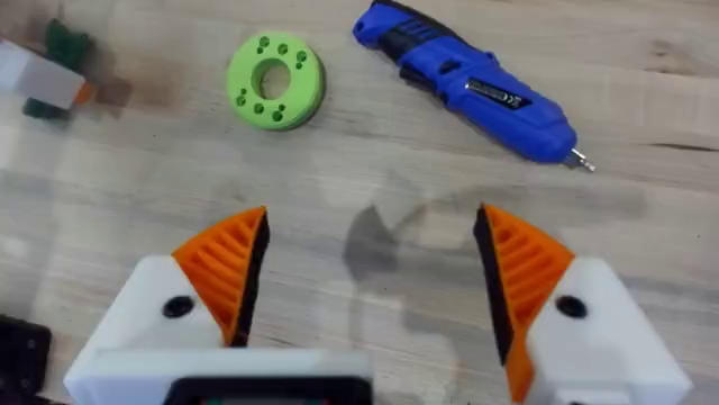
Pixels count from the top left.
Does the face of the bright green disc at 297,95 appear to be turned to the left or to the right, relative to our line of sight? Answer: left
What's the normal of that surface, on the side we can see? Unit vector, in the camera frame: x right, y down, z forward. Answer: [-0.17, -0.01, -0.98]
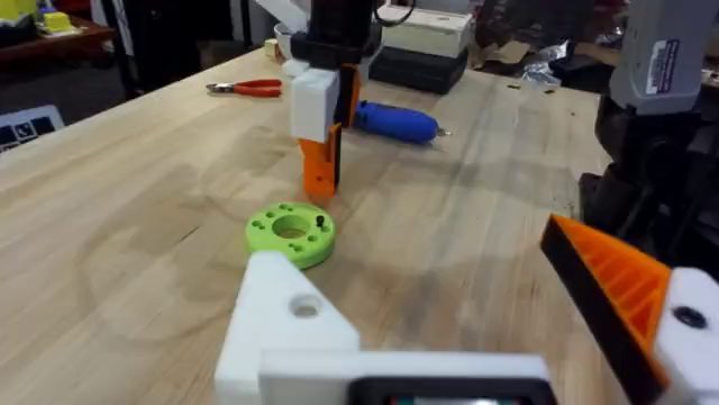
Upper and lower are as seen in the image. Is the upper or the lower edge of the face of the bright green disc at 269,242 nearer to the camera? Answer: lower
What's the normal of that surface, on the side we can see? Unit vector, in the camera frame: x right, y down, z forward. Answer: [0.07, -0.81, -0.58]
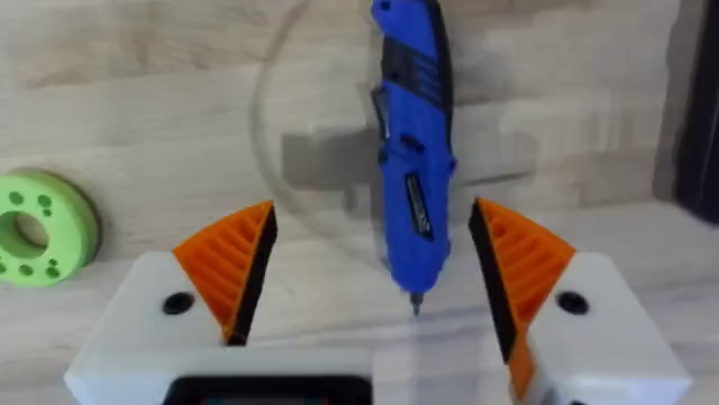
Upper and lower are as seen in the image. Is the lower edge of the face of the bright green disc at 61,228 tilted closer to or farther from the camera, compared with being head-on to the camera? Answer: farther
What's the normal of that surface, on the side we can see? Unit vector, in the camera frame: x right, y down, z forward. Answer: [0.01, 0.31, -0.95]
